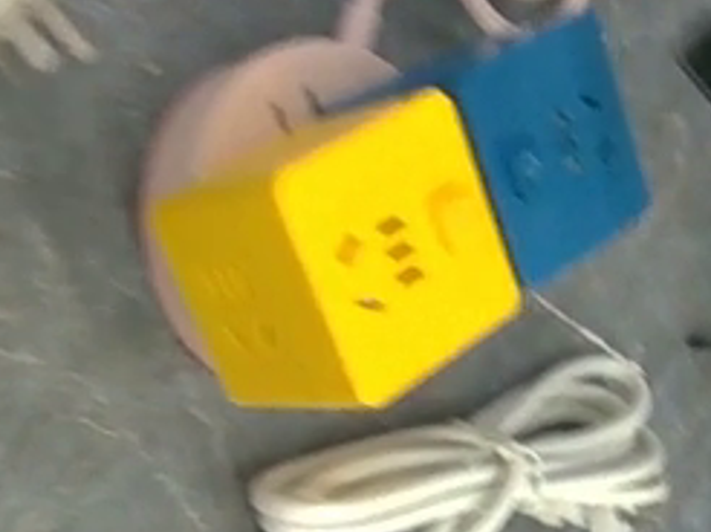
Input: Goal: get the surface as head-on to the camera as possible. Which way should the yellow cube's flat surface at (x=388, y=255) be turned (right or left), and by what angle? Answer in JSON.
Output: {"turn": "left", "degrees": 38}
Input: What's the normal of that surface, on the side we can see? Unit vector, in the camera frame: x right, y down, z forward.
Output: x=0.59, y=-0.06, z=-0.81
